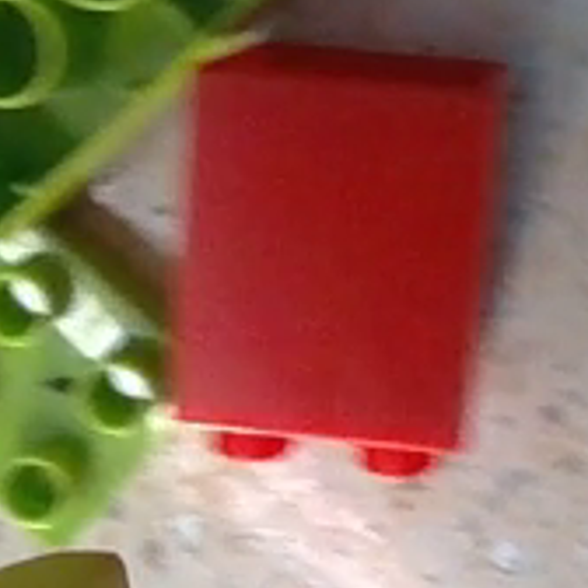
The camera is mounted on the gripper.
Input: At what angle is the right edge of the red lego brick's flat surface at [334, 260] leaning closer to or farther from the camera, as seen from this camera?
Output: Closer to the camera by 10 degrees
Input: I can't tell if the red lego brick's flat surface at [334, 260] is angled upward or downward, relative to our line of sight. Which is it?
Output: Downward
